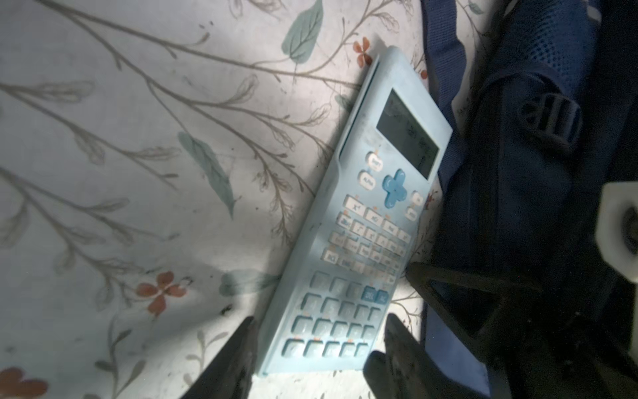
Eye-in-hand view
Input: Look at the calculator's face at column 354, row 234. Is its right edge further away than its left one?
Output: yes
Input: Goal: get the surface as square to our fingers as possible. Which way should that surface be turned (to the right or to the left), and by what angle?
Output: turn it 33° to the left
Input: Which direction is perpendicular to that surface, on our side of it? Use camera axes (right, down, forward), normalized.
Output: x=0.54, y=0.15, z=-0.83
